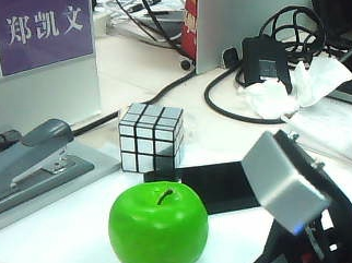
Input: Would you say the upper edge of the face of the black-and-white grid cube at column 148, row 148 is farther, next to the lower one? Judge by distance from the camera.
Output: No.
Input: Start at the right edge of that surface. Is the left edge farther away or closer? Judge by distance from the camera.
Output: Farther away.
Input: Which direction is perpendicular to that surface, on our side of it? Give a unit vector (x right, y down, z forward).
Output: [-0.17, 0.43, -0.88]
